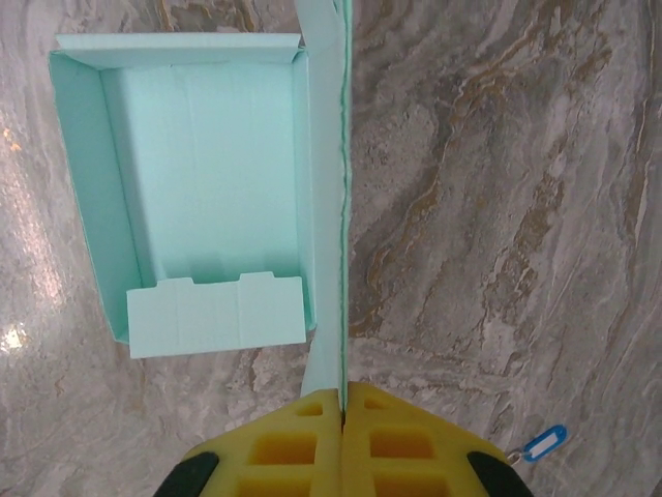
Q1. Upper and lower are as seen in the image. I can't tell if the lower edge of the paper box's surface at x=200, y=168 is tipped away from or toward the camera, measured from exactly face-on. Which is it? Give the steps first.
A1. Normal (right, down, forward): (0.20, 0.32, -0.93)
Result: Away from the camera.

